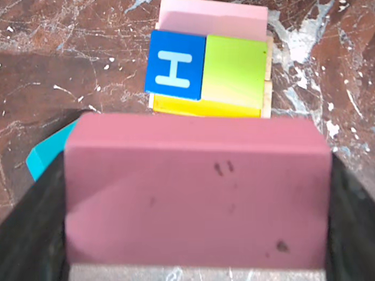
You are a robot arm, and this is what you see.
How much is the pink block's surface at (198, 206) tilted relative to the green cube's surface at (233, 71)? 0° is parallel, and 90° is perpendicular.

16 degrees.

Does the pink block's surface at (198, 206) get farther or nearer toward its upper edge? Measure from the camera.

Nearer.

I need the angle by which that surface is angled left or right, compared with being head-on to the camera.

1 degree left.

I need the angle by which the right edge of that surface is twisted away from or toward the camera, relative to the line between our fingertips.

2 degrees toward.

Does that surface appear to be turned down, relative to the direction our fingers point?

No.

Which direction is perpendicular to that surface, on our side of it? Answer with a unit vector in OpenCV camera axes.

(-0.04, 0.49, -0.87)

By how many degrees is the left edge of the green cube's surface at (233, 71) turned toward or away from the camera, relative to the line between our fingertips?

12 degrees away.

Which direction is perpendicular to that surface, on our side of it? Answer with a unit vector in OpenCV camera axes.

(-0.20, 0.26, -0.94)

